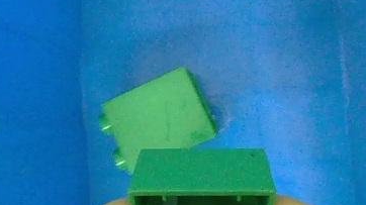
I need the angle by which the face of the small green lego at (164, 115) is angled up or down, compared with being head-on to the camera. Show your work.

Normal (right, down, forward): x=-0.06, y=-0.01, z=-1.00
Result: 1° down

